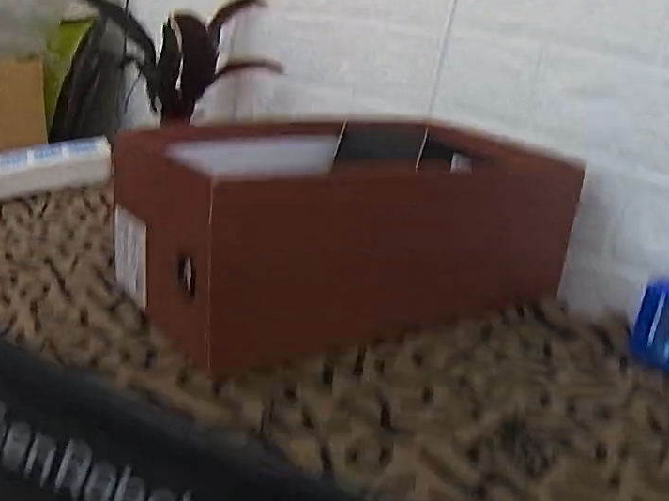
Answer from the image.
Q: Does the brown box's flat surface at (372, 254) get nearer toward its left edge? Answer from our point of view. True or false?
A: true
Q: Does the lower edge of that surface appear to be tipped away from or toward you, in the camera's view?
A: away from me
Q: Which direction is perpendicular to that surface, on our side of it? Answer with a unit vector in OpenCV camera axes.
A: [0.54, 0.33, -0.78]
